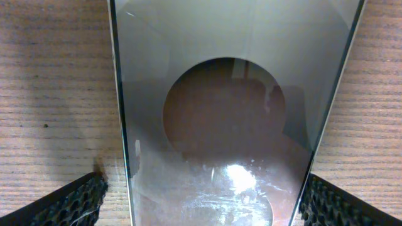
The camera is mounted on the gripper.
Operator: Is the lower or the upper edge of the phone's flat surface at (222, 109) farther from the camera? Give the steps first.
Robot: Normal (right, down, forward): [0.02, 0.34, -0.94]
Result: lower
